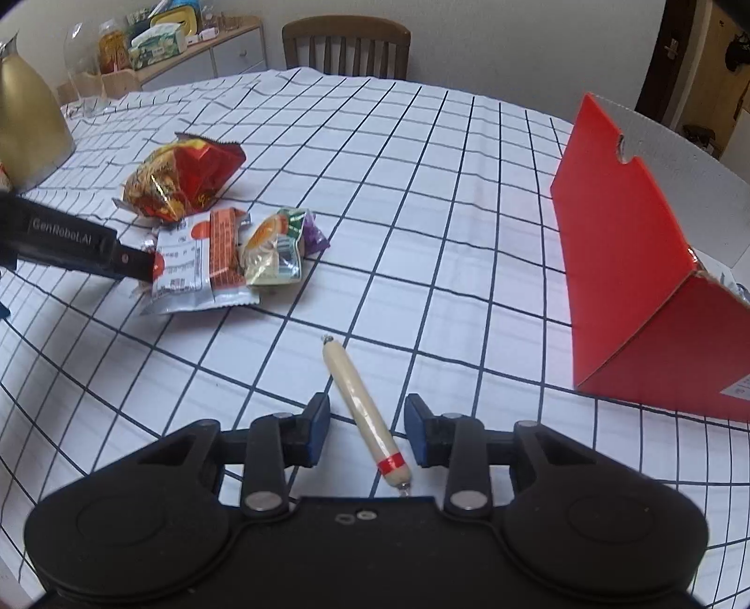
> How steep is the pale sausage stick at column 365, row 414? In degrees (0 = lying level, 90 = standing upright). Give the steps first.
Ends: upper column 325, row 336; lower column 406, row 490
Axis, lower to upper (right, down, forward): [-0.45, -0.73, 0.51]
Up: [0.02, -0.58, -0.82]
Result: 0 degrees
